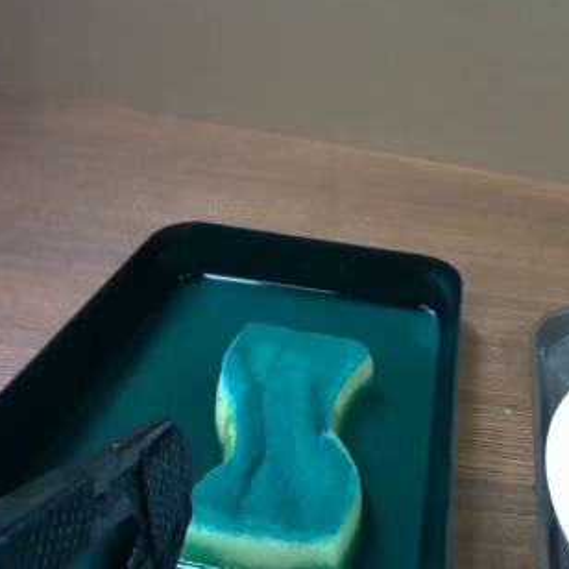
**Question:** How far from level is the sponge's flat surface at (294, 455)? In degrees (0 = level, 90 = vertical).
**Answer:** 2 degrees.

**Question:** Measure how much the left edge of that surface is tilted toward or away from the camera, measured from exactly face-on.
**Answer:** 0 degrees.

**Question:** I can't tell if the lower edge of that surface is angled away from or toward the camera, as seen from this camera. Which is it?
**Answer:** Toward the camera.

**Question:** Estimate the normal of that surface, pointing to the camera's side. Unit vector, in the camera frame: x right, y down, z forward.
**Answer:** x=0.02, y=-0.80, z=-0.60

